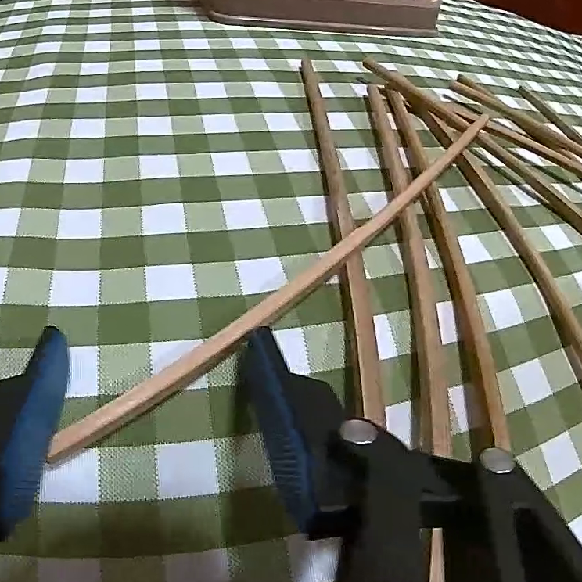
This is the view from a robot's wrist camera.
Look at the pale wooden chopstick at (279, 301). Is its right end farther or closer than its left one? farther
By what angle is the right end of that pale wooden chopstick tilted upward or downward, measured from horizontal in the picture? up by 37 deg
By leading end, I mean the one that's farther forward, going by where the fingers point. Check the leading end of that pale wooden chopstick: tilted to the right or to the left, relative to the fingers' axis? right
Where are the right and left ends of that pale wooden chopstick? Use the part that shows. (491, 119) and (47, 458)
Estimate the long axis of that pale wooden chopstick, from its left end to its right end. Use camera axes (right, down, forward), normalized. x=0.67, y=-0.51, z=0.55
